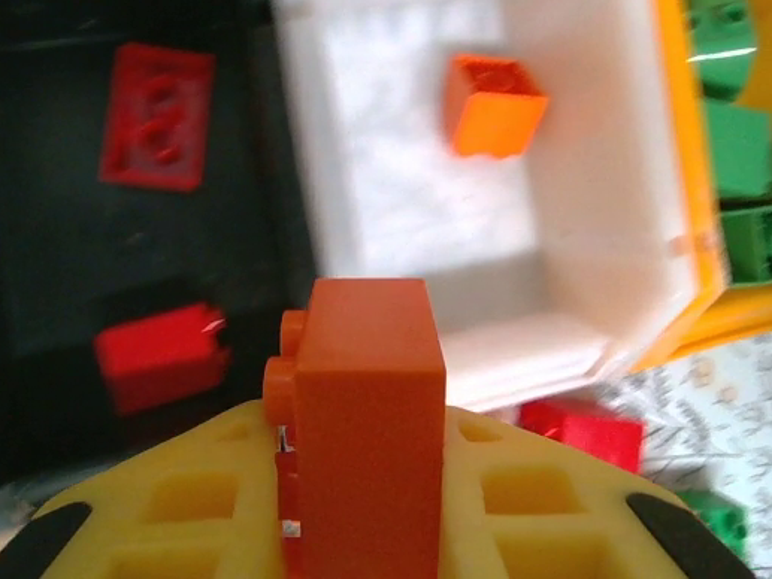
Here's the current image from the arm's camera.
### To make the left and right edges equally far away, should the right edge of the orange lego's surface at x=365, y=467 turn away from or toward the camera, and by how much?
turn it 2 degrees toward the camera

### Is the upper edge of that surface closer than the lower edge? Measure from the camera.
yes

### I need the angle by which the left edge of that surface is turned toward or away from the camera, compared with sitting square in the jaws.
0 degrees

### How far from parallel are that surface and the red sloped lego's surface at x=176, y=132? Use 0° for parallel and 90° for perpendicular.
15 degrees

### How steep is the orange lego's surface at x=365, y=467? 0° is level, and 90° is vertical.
18 degrees

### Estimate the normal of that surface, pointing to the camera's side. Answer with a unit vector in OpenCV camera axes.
[0.06, 0.34, -0.94]

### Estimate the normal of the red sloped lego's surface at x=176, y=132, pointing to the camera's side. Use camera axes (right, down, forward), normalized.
[0.25, 0.16, -0.95]

